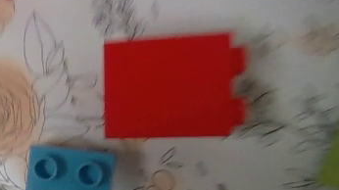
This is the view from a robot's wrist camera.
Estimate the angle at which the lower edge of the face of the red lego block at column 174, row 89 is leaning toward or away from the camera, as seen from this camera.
6° toward the camera
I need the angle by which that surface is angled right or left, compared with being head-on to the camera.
6° right
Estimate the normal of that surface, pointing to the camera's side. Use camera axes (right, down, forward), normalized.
x=0.08, y=-0.10, z=-0.99
